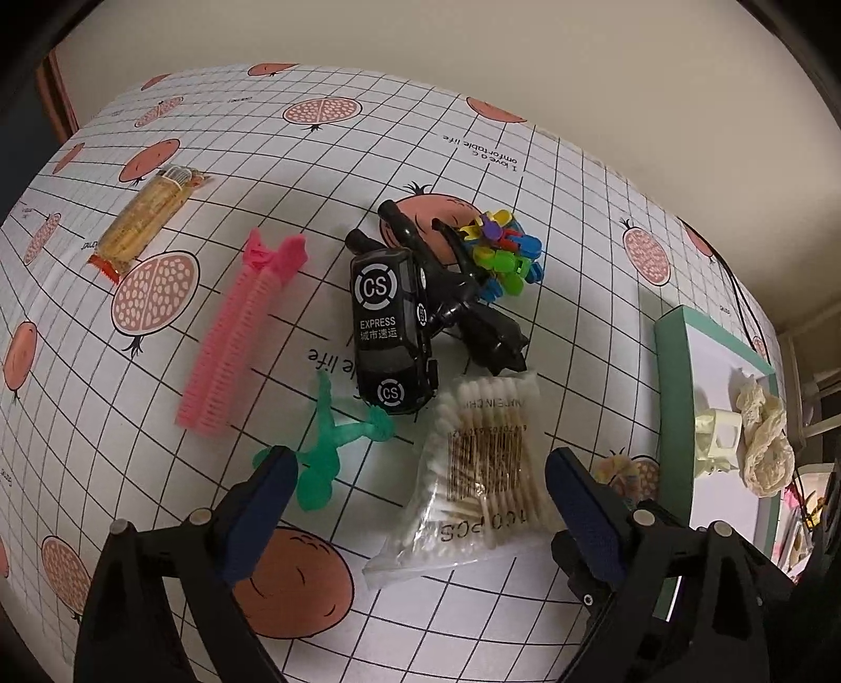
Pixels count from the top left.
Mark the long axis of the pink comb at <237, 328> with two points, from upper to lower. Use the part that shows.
<290, 227> and <197, 434>

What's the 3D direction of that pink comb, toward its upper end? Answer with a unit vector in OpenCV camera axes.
x=0.24, y=-0.89, z=0.40

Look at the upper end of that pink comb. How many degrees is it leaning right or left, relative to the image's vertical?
Right by 24 degrees

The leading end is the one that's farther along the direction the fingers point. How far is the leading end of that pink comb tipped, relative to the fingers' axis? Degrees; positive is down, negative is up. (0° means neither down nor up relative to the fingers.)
-54

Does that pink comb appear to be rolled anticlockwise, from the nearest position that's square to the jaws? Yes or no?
No

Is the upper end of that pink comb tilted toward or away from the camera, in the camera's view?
Away

